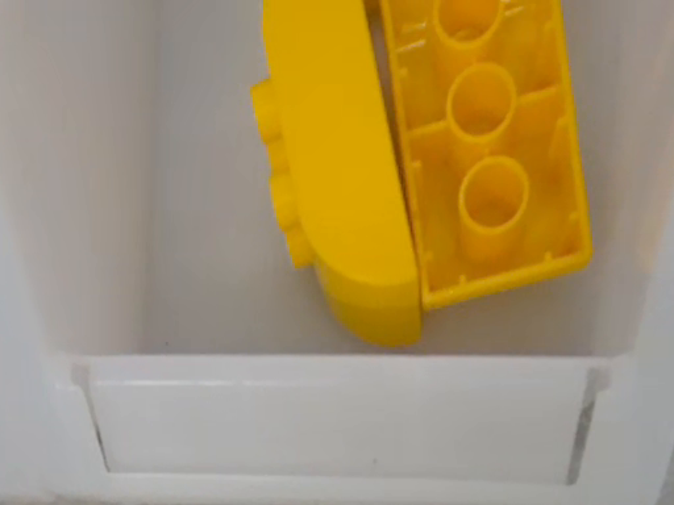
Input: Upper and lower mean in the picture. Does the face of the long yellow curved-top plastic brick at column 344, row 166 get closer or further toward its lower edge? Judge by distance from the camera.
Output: closer
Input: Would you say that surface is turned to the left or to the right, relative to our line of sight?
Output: left
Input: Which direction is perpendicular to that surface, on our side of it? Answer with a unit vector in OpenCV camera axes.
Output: [-0.17, -0.39, -0.91]
